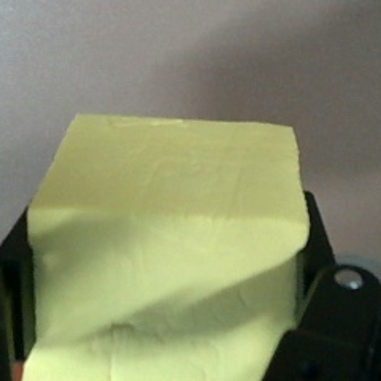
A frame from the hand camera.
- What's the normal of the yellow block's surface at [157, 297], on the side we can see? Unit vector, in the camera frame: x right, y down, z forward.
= x=-0.05, y=0.39, z=-0.92
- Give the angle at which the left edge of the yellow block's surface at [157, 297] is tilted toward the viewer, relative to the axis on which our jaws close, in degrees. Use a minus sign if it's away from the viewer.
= -1
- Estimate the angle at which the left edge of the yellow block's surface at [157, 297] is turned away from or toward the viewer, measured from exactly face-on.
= 7 degrees away
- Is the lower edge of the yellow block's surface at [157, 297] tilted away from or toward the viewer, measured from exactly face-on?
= Away
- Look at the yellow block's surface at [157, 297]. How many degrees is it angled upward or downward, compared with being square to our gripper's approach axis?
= 1 degree down
